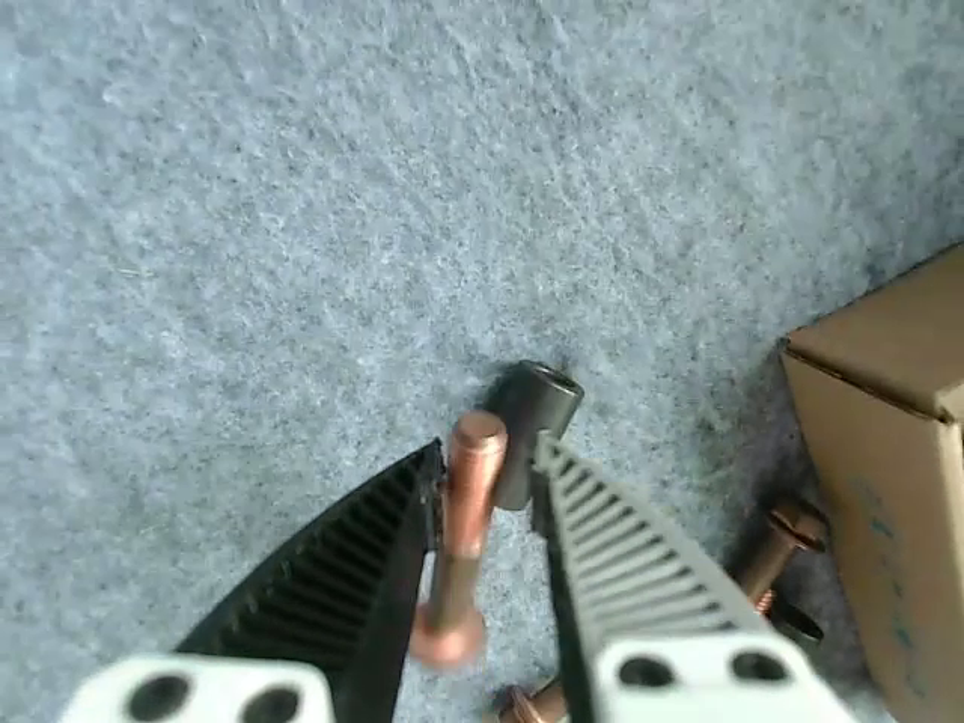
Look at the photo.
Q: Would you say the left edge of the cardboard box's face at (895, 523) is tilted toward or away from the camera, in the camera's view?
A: Away
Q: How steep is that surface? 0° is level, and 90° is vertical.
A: 89 degrees
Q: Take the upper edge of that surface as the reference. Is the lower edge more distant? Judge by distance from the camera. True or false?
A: True
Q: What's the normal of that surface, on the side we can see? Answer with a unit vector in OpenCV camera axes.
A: x=-0.89, y=0.45, z=-0.06
